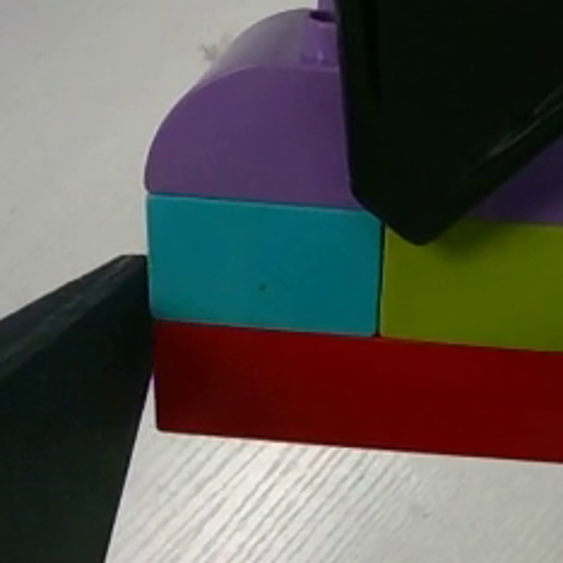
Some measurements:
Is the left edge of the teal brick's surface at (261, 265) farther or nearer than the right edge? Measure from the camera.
Farther
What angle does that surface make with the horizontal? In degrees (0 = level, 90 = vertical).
39°
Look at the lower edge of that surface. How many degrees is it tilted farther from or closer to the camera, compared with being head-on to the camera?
Farther by 25°
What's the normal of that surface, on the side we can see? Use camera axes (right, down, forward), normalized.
(-0.20, 0.43, -0.88)
